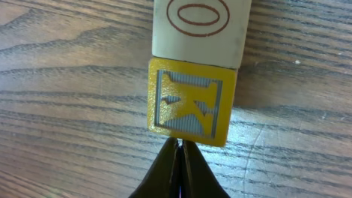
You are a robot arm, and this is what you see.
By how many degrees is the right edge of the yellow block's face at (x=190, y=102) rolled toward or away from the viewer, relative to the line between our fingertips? 13° toward the viewer
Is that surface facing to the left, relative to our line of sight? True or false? true
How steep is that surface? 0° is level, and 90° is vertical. 2°
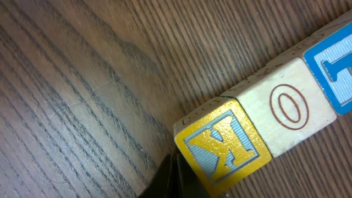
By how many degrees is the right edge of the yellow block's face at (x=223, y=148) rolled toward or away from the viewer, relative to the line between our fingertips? 2° toward the viewer
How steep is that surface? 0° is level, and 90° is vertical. 2°
